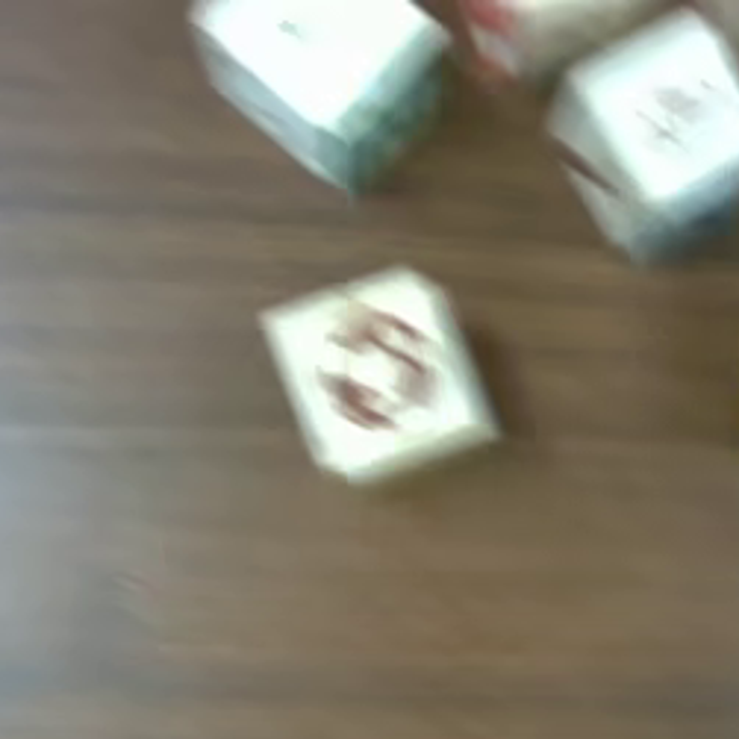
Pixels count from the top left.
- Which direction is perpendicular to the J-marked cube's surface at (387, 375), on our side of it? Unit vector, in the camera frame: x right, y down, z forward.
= (-0.04, -0.19, -0.98)
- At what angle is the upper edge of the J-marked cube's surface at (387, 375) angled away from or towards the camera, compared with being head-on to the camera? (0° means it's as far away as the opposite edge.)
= Away from the camera by 11°.
